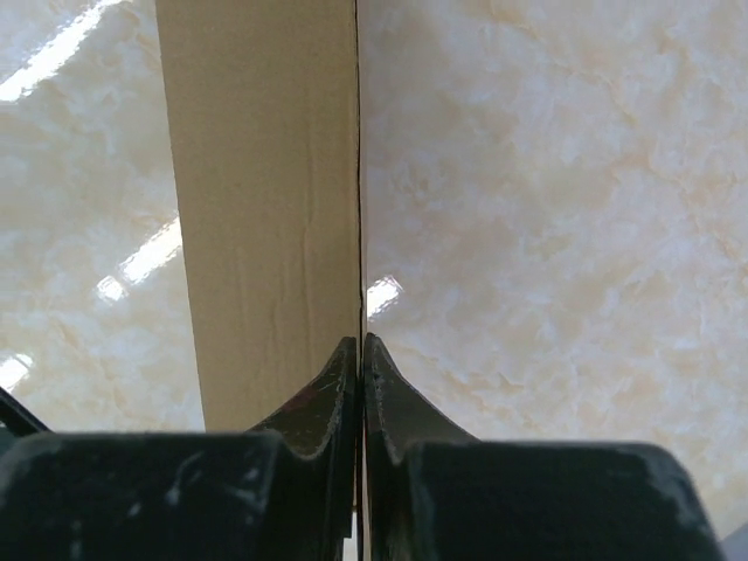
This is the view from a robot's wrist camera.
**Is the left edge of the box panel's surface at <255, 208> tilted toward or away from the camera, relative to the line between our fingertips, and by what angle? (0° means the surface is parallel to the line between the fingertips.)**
0°

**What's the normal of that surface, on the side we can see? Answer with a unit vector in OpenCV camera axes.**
[0.02, 0.27, -0.96]

